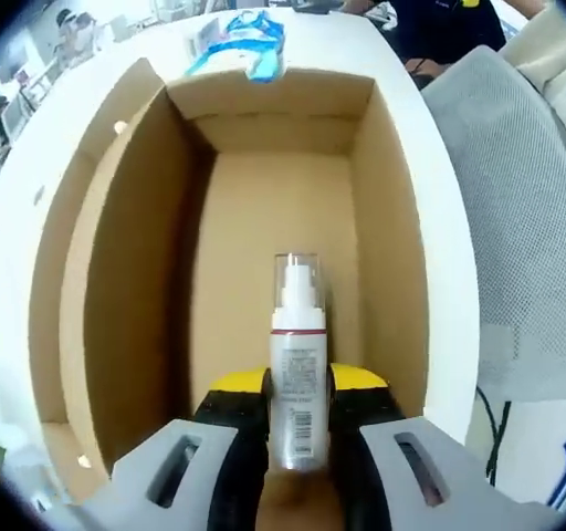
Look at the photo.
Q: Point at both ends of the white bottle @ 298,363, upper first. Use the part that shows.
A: 299,253 and 297,470
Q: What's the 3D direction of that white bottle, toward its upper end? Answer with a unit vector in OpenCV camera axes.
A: x=0.03, y=-0.92, z=0.39
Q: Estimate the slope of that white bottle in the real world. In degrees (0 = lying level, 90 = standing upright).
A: 9°
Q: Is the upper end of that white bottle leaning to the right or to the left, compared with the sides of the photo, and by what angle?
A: 0°
